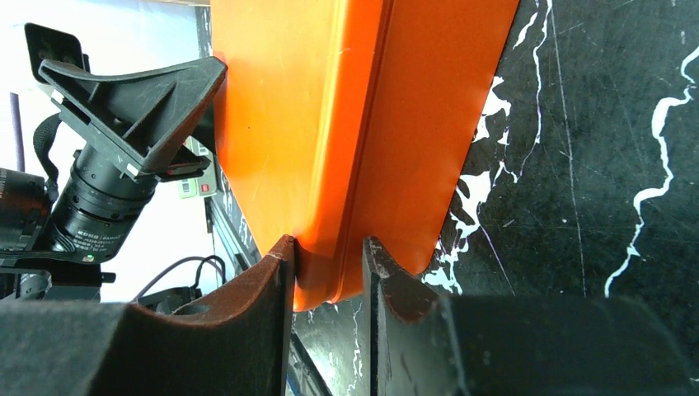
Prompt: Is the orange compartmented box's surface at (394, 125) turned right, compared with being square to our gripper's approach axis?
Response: Yep

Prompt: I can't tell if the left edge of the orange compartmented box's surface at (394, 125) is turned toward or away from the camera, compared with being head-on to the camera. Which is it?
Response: Toward the camera

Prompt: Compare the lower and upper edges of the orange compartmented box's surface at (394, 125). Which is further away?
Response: The lower edge

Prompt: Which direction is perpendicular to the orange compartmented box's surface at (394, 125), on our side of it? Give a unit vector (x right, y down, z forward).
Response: x=0.44, y=0.47, z=-0.76

